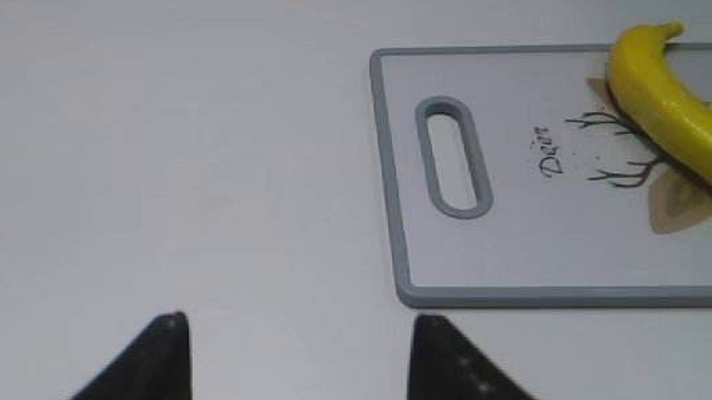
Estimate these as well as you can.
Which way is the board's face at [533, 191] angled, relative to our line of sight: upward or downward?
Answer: up
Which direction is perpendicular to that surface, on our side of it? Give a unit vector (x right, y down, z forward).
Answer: [0.06, -0.62, -0.78]
